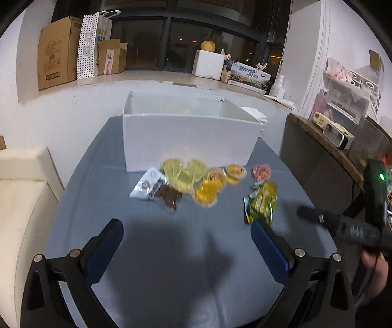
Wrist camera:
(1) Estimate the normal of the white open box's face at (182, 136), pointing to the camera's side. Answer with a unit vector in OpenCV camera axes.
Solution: x=0.29, y=0.63, z=-0.72
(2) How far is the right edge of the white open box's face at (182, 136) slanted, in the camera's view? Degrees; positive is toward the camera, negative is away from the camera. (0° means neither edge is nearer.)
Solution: -15
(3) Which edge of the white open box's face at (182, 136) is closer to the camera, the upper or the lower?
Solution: The upper edge.
